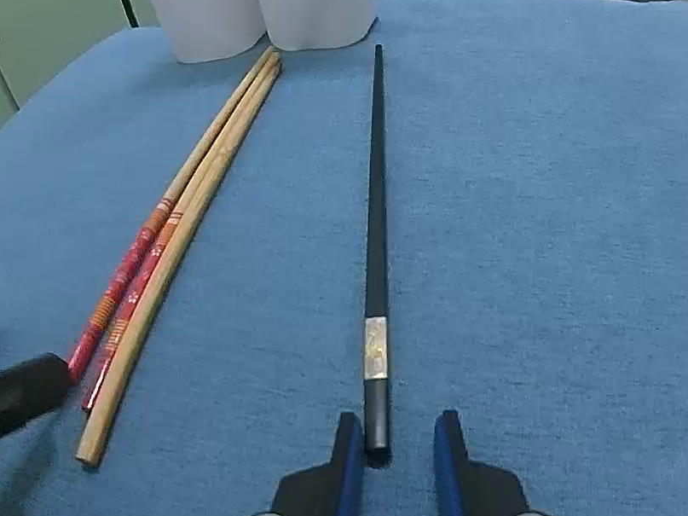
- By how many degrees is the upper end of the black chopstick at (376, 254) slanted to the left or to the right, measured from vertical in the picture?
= 0°
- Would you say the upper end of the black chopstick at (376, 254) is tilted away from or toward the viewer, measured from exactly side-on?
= Away
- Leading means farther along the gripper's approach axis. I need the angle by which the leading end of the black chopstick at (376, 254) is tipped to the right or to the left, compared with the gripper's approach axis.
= Left by 2°
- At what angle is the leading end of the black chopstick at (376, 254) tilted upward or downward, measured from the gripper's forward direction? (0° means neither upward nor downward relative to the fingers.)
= Up by 35°
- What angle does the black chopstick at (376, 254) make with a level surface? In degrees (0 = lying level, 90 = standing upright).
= 0°
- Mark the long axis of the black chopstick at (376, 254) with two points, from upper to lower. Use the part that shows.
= (379, 44) and (376, 464)
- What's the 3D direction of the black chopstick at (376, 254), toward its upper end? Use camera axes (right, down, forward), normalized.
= (0.05, -0.71, 0.70)
